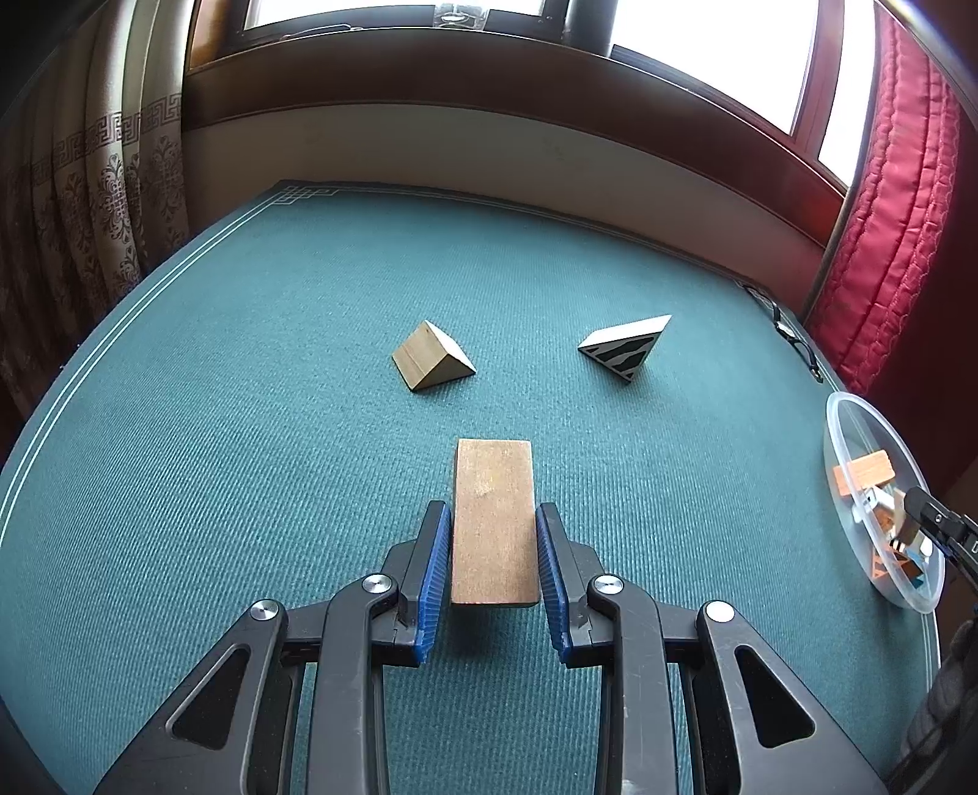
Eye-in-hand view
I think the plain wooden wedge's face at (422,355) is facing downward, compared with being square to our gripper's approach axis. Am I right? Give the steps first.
Normal (right, down, forward): x=-0.48, y=-0.30, z=-0.82
Fingers: x=-0.01, y=-0.22, z=0.97
Result: no
